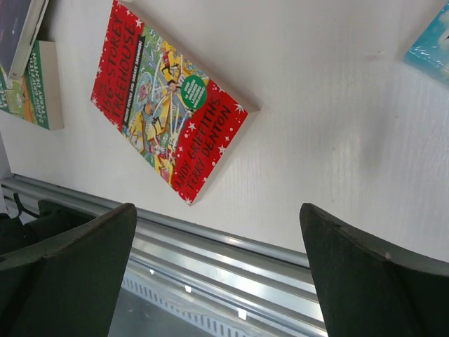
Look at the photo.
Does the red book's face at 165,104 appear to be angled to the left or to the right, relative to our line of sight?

to the left

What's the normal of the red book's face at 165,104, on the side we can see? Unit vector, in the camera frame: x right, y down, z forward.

[-0.54, 0.26, -0.80]

